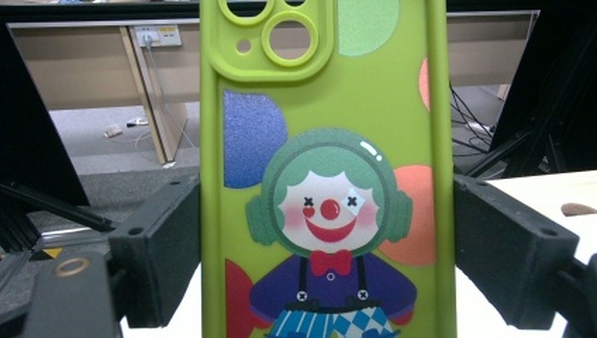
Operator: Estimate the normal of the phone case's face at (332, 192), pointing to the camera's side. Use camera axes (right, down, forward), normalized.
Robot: x=0.02, y=-0.02, z=-1.00
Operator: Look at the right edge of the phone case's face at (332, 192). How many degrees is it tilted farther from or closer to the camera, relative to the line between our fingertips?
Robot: 1 degree farther from the camera
